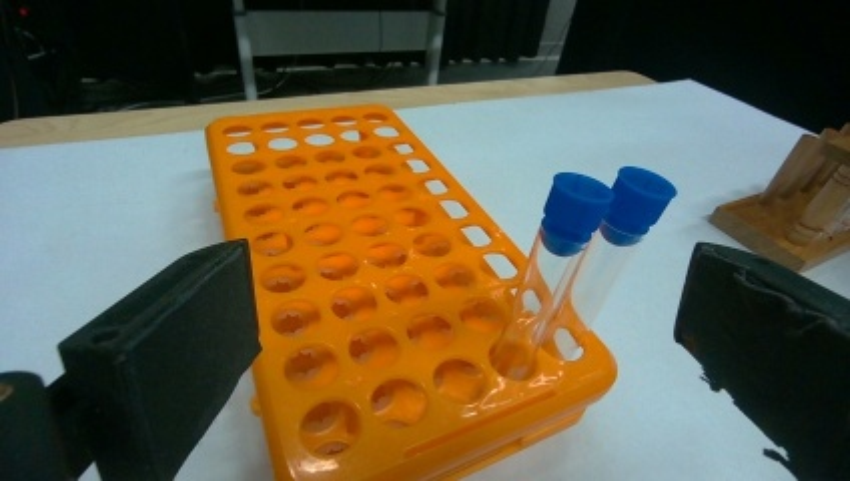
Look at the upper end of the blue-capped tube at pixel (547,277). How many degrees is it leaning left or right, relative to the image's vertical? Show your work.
Ends: upper (583,175); lower (510,378)
Result: 20 deg right
